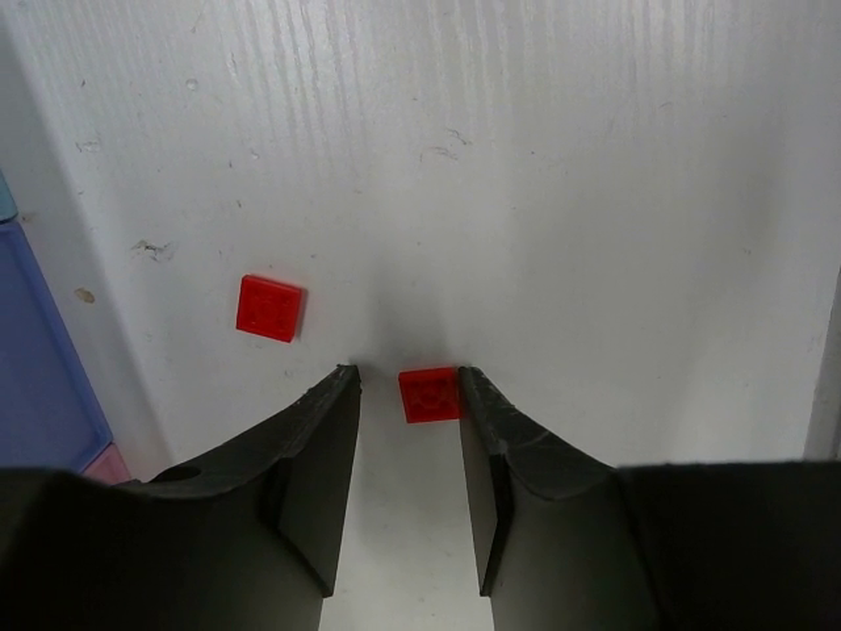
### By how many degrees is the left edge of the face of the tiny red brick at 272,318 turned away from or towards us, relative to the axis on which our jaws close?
Away by 4°

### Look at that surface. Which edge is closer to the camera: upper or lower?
Upper

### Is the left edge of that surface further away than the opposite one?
Yes

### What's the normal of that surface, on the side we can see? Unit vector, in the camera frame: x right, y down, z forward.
(-0.07, 0.35, -0.93)

